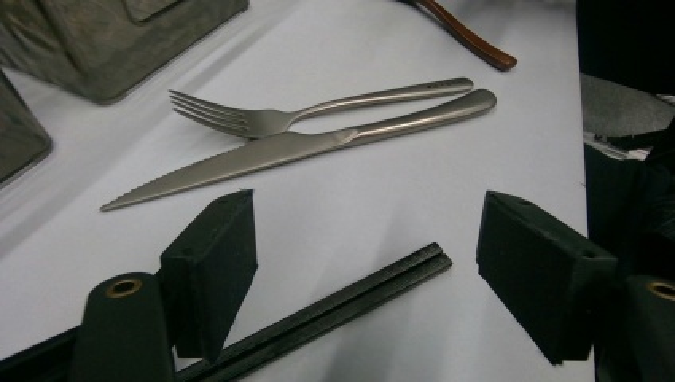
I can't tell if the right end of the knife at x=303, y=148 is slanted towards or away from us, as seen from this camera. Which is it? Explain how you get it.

Ends: right x=496, y=102; left x=97, y=197
Axis, left to right (right, down, forward): x=0.92, y=-0.26, z=0.29
Result: Away from us.

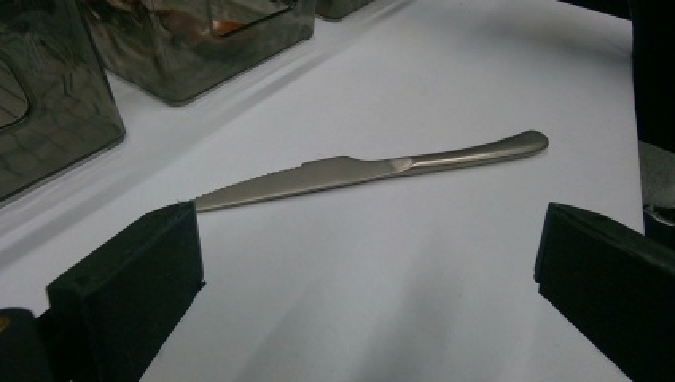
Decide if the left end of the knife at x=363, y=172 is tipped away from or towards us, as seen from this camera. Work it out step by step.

Ends: left x=194, y=196; right x=547, y=145
Axis, right to left (right, down, forward): x=-0.95, y=0.15, z=-0.28
Result: Towards us.

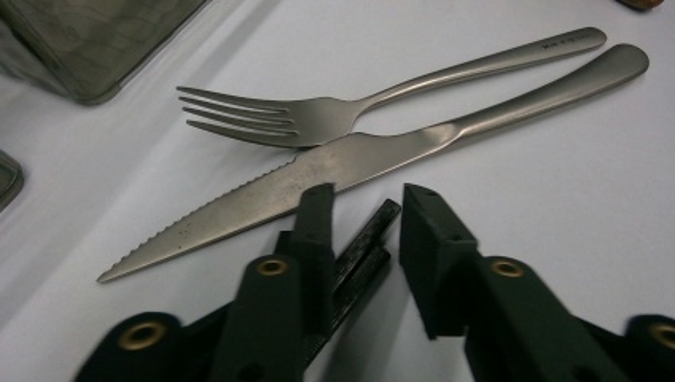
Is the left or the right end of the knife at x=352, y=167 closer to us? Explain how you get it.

Ends: right x=647, y=58; left x=91, y=264
Axis, left to right (right, down, forward): x=0.91, y=-0.35, z=0.20
Result: The left end.

